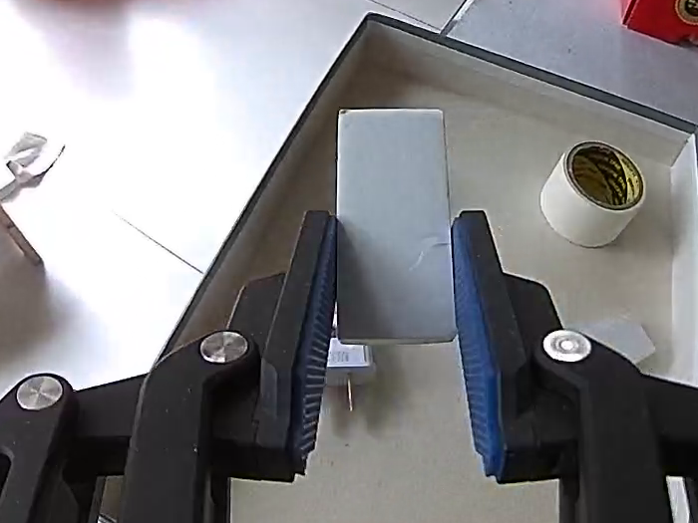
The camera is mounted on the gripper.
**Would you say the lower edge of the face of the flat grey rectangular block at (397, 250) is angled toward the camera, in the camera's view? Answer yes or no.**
yes

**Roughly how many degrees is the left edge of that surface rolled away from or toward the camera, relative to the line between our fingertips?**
toward the camera by 2 degrees

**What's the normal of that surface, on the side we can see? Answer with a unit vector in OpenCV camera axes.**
[-0.02, -0.17, -0.99]

